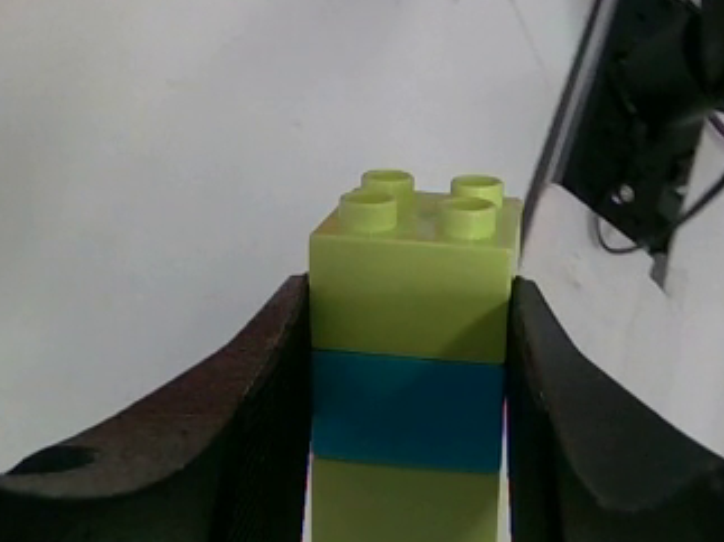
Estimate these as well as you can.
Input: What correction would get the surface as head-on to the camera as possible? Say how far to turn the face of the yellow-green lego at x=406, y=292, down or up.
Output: Turn it up by 20°
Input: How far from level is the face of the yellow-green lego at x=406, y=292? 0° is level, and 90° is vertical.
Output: 50°
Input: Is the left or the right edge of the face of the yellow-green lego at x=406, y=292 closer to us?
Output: Right
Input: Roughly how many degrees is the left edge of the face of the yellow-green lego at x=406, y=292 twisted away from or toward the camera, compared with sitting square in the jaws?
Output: Away by 4°
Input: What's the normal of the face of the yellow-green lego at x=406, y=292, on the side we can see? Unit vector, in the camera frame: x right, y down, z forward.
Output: [-0.18, 0.32, -0.93]
